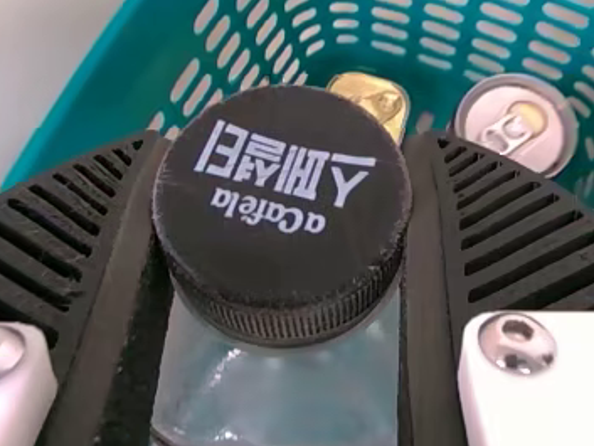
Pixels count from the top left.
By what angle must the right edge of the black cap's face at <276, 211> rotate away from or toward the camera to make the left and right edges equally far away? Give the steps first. Normal (right, down, forward): x=-0.06, y=-0.45, z=-0.89
Result: Turn it 6 deg away from the camera
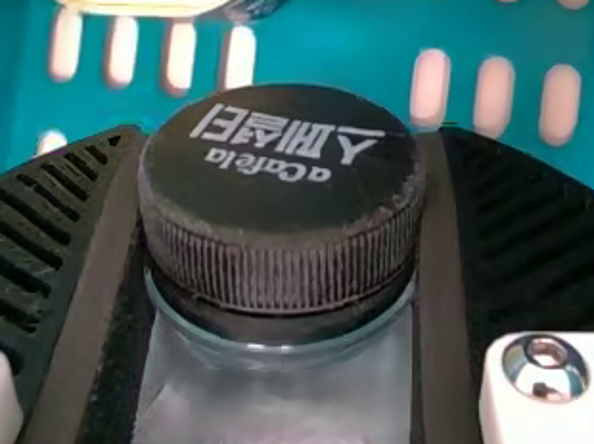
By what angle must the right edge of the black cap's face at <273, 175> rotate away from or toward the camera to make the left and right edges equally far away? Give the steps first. Normal (right, down, forward): x=-0.03, y=-0.74, z=-0.67
Result: Turn it 5 deg away from the camera
